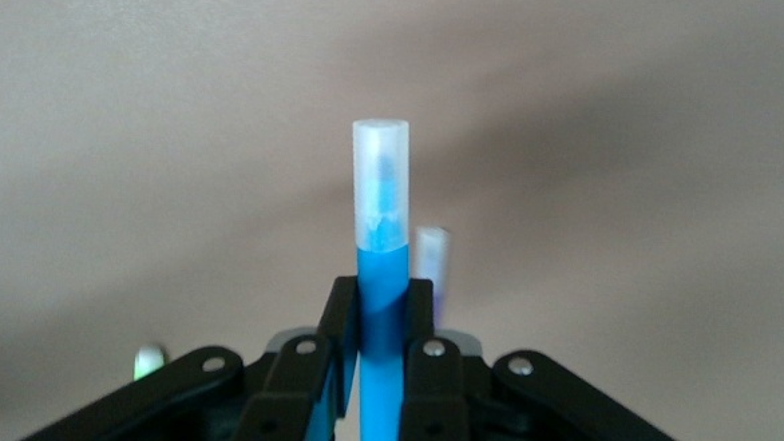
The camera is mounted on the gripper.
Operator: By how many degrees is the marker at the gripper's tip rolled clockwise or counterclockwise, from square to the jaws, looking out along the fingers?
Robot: CW by 1°
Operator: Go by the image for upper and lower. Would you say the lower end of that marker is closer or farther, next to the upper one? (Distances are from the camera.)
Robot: farther
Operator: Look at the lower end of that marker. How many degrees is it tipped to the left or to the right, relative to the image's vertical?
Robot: 0°
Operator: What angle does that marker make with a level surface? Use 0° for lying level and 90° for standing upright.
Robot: 7°
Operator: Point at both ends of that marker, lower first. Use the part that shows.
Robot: [382, 440] and [383, 119]
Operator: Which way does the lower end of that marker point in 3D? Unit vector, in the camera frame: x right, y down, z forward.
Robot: x=0.00, y=0.95, z=0.30
